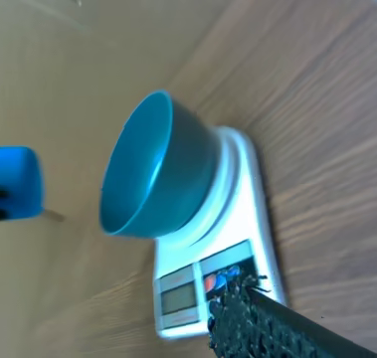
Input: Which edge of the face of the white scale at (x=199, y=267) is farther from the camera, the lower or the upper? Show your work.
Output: Normal (right, down, forward): [-0.79, -0.26, -0.56]
Result: Upper.
